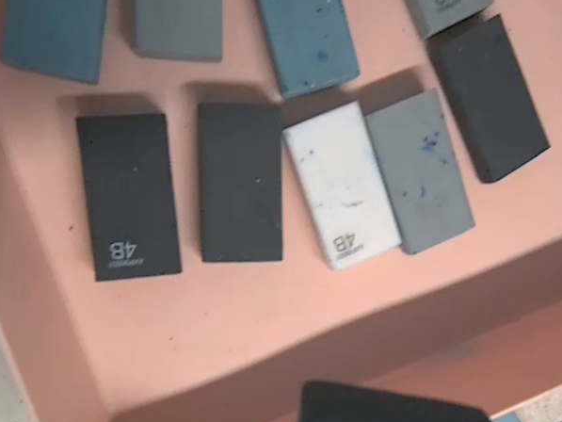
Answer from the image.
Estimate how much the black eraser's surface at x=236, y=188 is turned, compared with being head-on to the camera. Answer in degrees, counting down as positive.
1

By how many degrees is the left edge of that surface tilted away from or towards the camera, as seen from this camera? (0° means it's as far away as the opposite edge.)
towards by 2°

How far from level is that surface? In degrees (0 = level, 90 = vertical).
3°

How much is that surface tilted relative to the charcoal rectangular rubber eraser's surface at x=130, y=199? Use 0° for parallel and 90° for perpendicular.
2°

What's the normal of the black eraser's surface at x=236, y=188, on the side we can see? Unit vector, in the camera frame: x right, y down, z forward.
(0.09, 0.05, -0.99)

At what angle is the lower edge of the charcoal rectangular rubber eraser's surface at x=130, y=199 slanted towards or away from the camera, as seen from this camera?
away by 3°

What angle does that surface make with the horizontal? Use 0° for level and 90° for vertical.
1°

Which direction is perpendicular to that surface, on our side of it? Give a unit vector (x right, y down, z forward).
(0.13, 0.07, -0.99)

